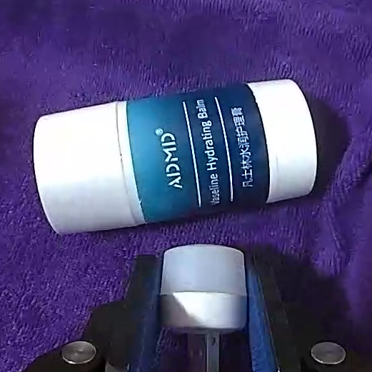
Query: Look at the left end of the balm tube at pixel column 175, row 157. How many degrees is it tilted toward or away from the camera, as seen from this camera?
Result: 2° toward the camera
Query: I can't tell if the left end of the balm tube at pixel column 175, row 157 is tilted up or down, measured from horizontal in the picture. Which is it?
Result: down
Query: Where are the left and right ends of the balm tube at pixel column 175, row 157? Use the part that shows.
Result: column 36, row 182 and column 314, row 133
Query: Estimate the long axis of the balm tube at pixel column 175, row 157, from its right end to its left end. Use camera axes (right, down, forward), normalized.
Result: x=-0.98, y=0.18, z=-0.04
